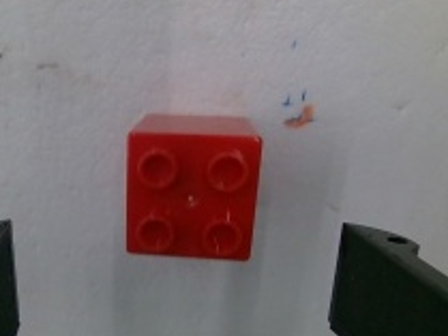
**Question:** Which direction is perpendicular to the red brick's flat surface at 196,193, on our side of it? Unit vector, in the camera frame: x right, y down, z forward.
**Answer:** x=0.08, y=0.18, z=-0.98

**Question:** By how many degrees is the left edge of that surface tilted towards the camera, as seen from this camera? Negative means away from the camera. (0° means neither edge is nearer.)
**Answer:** 2

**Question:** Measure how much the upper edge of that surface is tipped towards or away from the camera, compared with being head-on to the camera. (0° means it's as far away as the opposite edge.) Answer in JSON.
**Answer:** {"direction": "towards", "degrees": 13}

